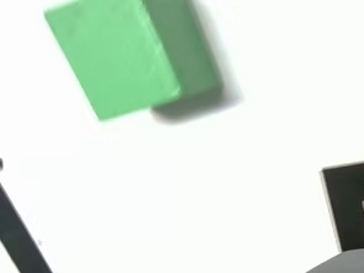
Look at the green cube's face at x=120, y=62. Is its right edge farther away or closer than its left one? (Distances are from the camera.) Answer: Closer.
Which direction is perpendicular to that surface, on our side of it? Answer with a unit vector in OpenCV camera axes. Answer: (-0.45, 0.23, -0.87)
